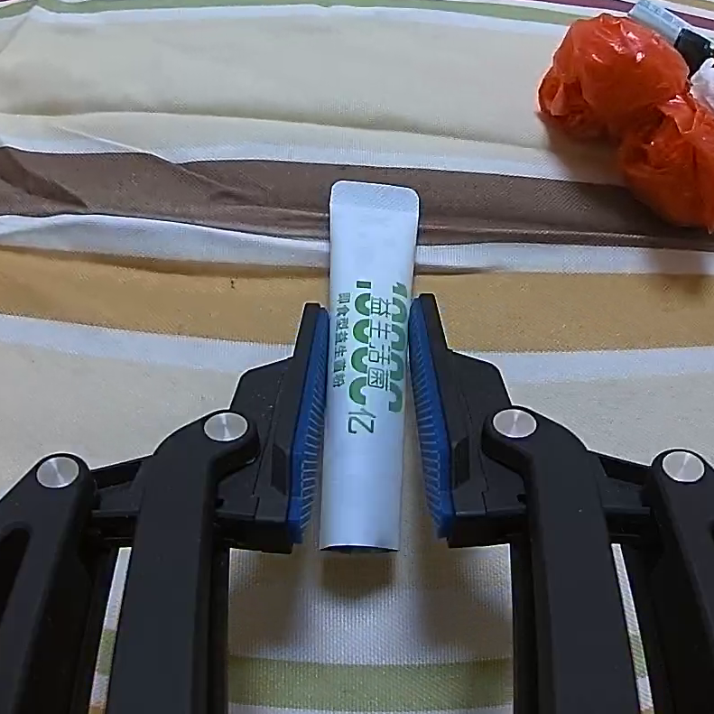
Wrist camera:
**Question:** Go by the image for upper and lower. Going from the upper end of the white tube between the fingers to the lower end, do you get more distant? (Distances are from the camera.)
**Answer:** nope

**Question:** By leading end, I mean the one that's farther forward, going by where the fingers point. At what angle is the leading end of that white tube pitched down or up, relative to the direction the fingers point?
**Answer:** up by 35°

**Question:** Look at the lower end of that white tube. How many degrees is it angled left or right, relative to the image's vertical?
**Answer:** left by 2°

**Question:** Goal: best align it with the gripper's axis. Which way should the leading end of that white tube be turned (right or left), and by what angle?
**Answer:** turn it left by 3°

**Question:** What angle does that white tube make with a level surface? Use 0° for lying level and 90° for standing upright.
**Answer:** 0°

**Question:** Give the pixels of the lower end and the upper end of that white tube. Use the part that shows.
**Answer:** [360, 550] and [374, 183]

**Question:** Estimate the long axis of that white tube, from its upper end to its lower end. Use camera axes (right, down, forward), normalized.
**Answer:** (-0.04, 0.93, -0.37)

